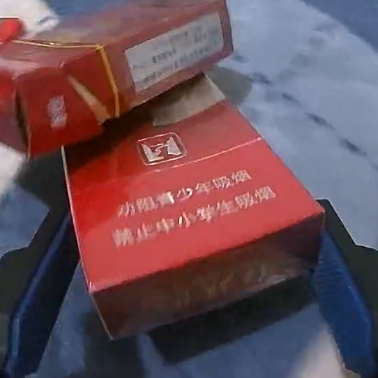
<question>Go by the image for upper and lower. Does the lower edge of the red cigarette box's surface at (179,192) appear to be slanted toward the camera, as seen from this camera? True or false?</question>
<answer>true</answer>
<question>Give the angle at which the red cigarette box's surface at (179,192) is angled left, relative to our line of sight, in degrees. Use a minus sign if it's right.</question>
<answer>6</answer>
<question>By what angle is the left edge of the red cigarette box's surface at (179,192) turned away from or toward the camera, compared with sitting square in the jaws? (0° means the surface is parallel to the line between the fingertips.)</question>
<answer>4 degrees away from the camera</answer>
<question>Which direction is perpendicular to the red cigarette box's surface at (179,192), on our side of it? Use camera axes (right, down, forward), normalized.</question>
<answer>[-0.07, -0.69, -0.72]</answer>
